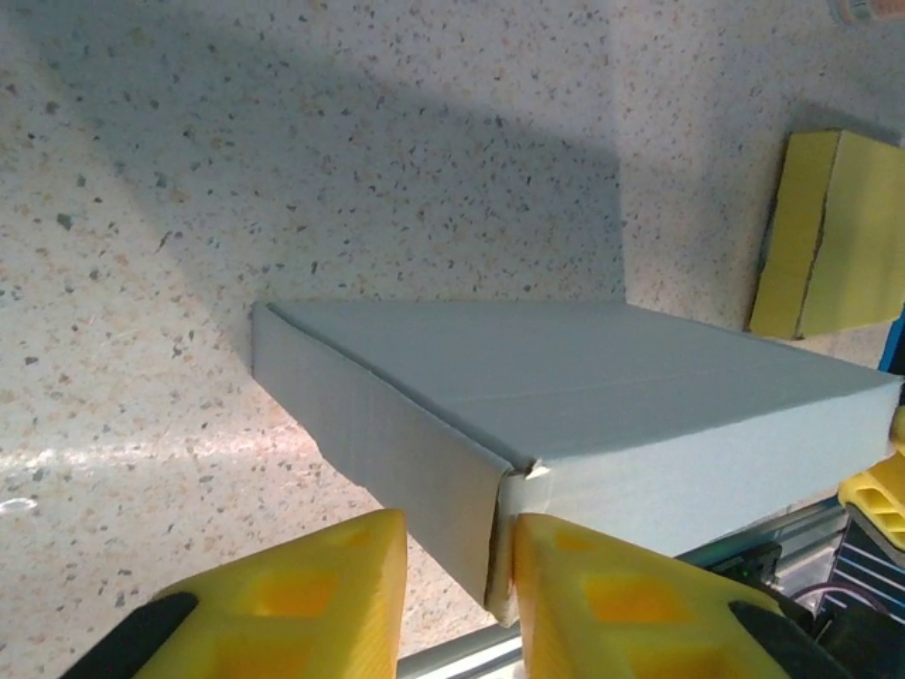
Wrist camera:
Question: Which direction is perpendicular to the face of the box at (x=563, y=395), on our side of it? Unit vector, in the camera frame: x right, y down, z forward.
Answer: x=0.12, y=-0.96, z=-0.24

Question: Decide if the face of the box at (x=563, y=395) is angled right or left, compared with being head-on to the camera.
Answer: Right.

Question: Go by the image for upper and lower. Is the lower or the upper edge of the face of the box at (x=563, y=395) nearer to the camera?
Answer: Lower.

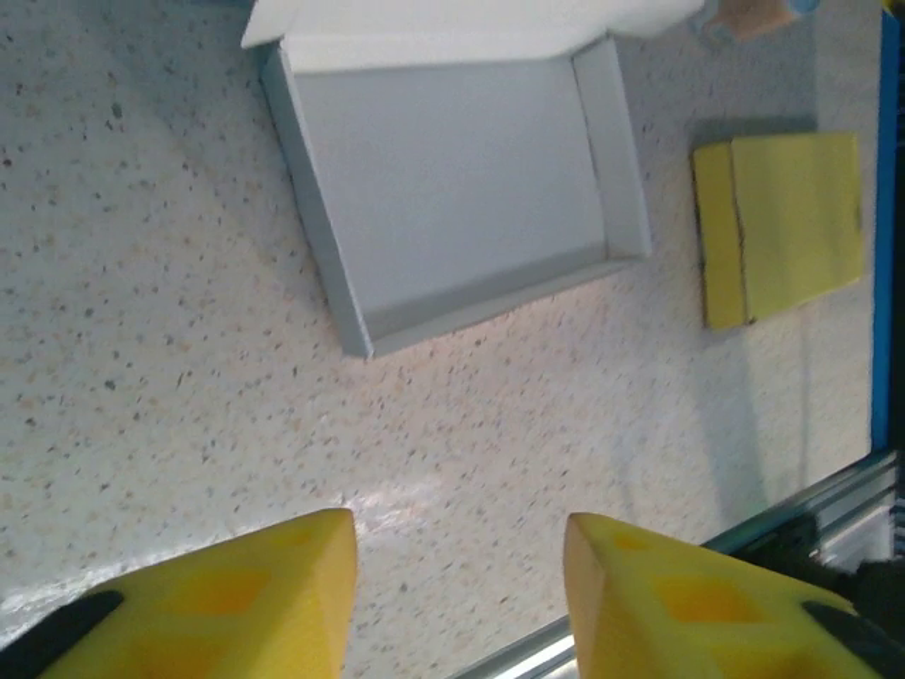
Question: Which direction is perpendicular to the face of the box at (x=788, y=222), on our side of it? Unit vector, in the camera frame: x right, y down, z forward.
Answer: x=0.54, y=0.04, z=-0.84

